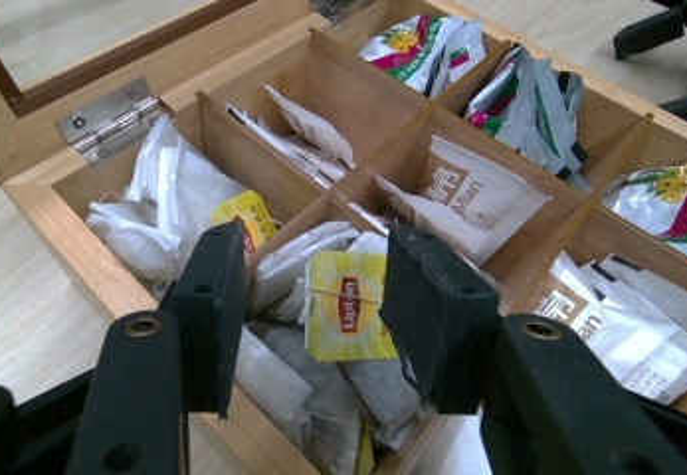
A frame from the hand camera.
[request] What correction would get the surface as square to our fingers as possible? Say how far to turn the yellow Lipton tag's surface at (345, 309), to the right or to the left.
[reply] turn it left by 24°
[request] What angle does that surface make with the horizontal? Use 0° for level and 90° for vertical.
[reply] 32°
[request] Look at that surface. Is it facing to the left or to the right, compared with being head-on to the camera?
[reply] right
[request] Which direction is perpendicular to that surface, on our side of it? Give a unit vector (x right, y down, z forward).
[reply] [0.50, -0.08, -0.86]
